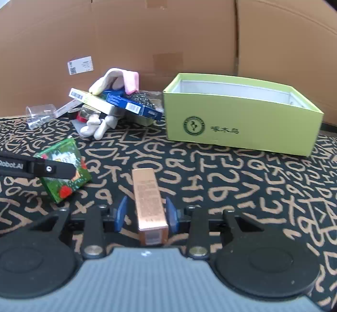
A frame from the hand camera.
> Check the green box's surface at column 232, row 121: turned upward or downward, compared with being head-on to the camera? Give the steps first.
Normal (right, down, forward): x=-0.15, y=0.60, z=-0.78
Result: Down.
